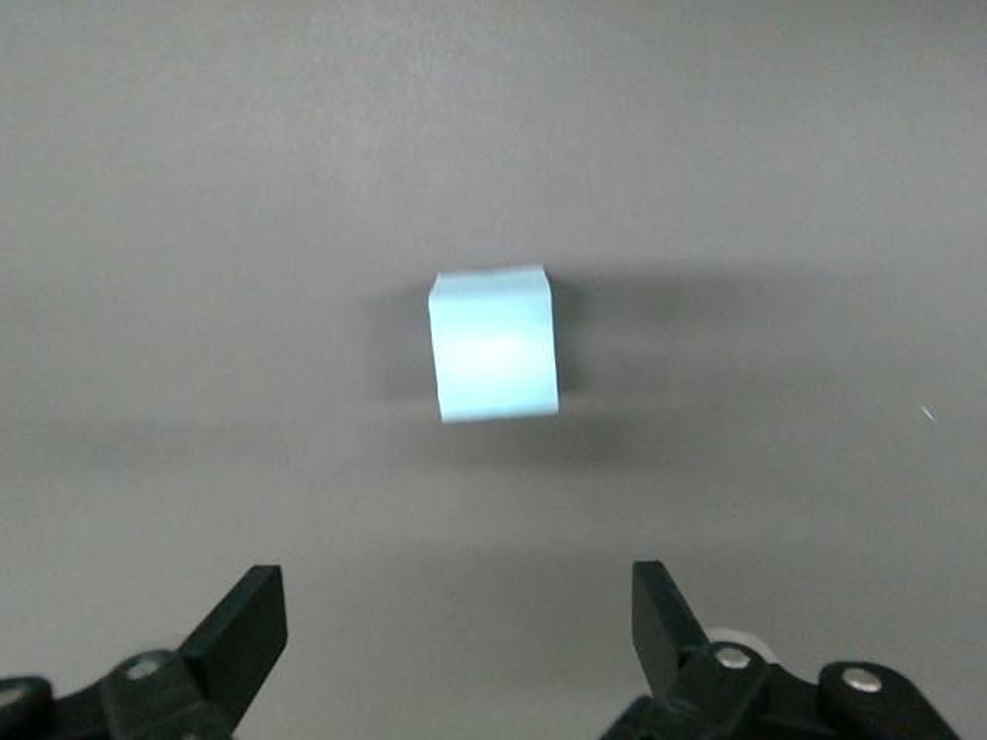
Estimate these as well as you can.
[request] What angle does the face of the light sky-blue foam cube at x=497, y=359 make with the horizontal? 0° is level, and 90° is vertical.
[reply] 1°
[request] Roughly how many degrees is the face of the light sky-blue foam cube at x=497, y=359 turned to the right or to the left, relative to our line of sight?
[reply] 1° right
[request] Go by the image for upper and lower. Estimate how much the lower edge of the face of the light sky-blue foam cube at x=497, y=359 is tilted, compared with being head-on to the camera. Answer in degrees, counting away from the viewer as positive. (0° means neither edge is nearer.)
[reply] 16
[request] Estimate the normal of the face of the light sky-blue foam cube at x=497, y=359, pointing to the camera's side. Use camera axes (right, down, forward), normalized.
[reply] x=0.01, y=0.29, z=-0.96
